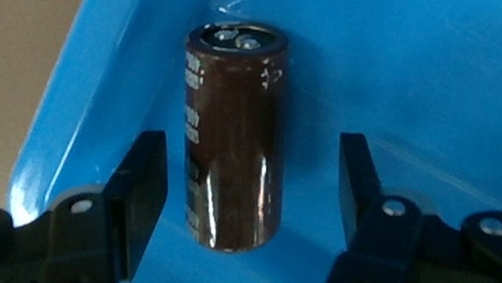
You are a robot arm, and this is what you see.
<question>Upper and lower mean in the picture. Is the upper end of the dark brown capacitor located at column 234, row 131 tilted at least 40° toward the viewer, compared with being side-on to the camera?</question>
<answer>Nope</answer>
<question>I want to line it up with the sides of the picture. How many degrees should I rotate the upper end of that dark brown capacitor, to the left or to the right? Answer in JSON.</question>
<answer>{"turn": "left", "degrees": 1}</answer>
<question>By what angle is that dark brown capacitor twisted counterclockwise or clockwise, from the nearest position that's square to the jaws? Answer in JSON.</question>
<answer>{"direction": "CW", "degrees": 3}</answer>
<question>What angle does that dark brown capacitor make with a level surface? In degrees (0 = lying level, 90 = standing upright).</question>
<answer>1°</answer>
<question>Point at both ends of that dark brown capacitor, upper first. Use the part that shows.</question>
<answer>column 236, row 23 and column 232, row 251</answer>
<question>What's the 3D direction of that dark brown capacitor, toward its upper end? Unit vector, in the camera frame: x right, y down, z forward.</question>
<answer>x=0.02, y=-0.87, z=-0.49</answer>
